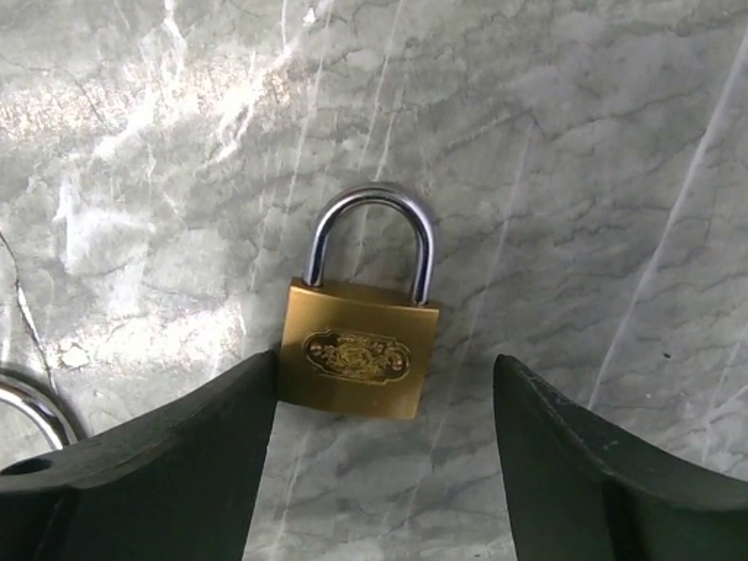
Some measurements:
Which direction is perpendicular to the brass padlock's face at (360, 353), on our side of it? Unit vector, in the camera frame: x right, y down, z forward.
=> (-0.04, 0.26, -0.96)
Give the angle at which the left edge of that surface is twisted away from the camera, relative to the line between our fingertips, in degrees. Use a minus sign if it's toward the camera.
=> -1
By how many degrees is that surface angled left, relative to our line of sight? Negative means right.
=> 4
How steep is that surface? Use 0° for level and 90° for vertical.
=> 2°
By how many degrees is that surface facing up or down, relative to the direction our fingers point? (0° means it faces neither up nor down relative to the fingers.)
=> Up by 34°
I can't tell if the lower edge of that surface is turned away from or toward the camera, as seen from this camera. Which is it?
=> Away
